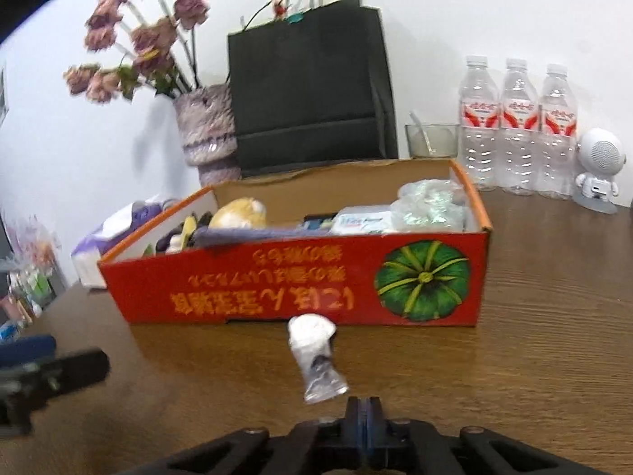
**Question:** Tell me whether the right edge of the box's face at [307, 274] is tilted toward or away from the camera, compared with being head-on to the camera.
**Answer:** Toward the camera.

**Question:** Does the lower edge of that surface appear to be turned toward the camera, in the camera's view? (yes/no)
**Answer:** No.

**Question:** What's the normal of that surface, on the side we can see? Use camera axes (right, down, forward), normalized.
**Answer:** (-0.25, 0.45, -0.86)

